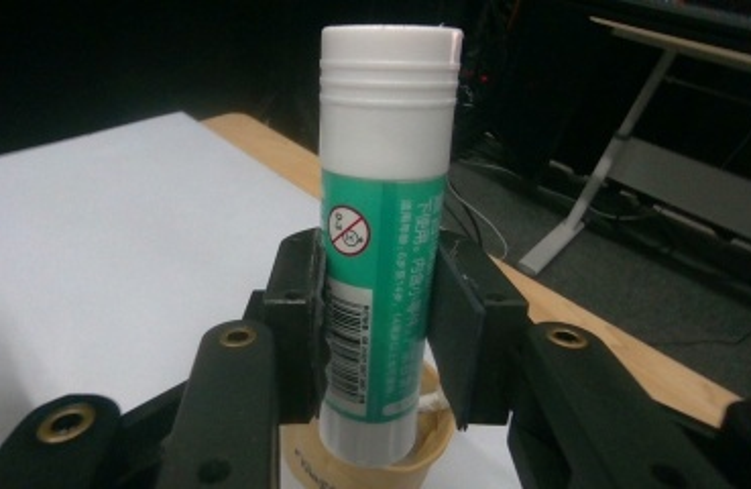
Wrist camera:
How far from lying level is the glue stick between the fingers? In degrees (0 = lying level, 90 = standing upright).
70 deg.
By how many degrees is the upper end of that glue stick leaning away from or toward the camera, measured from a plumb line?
Away from the camera by 16 deg.
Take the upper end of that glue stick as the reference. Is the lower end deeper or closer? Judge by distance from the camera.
Deeper.
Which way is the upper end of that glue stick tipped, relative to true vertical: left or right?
Left.
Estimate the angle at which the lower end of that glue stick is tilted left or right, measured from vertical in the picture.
Left by 2 deg.
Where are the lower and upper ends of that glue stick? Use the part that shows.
(372, 466) and (385, 26)
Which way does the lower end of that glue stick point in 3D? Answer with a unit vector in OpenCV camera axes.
[-0.02, 0.94, 0.35]
